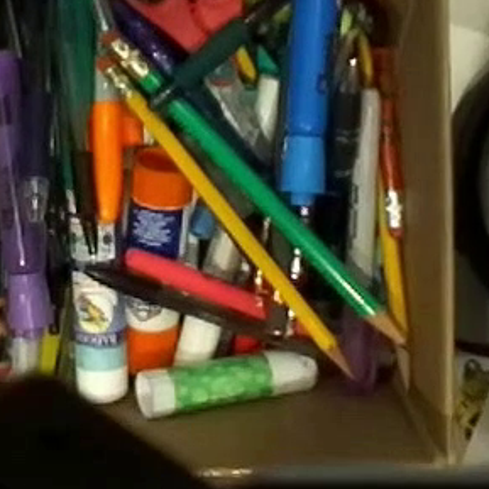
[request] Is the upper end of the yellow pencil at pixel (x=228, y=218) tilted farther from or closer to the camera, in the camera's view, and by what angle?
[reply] closer by 6 deg
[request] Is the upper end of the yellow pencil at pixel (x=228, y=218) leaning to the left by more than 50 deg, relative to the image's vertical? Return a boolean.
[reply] false
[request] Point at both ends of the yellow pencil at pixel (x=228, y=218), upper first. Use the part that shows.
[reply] (x=111, y=70) and (x=353, y=374)
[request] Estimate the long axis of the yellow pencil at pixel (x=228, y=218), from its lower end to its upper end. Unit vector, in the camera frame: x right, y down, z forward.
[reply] [-0.61, -0.78, -0.13]
